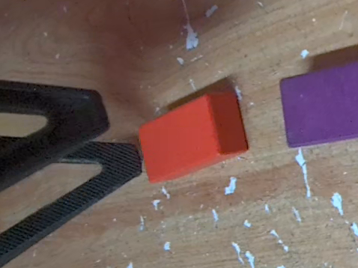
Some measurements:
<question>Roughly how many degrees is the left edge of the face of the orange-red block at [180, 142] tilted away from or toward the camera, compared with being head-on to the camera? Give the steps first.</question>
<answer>Normal (right, down, forward): [-0.88, 0.10, -0.47]
Result: 62° away.</answer>
